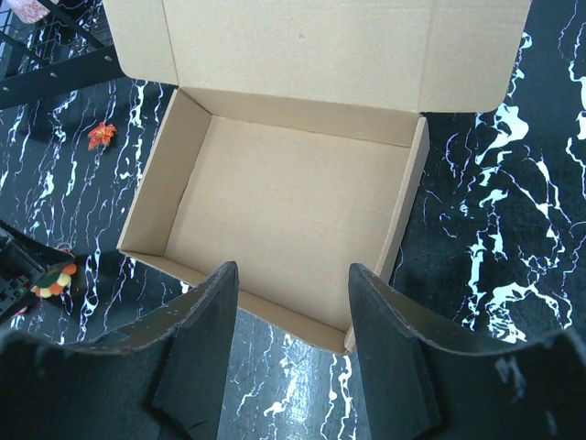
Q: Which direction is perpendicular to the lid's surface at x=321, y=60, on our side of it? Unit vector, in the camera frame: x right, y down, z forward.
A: (-0.52, 0.46, -0.72)
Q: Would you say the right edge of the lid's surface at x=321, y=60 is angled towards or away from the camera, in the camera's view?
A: towards the camera
